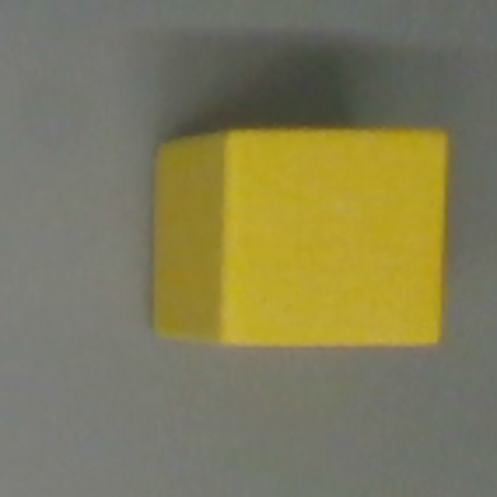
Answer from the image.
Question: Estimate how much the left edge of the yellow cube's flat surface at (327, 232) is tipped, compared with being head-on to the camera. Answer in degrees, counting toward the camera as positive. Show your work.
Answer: Normal (right, down, forward): [0.34, 0.00, -0.94]
Result: 22

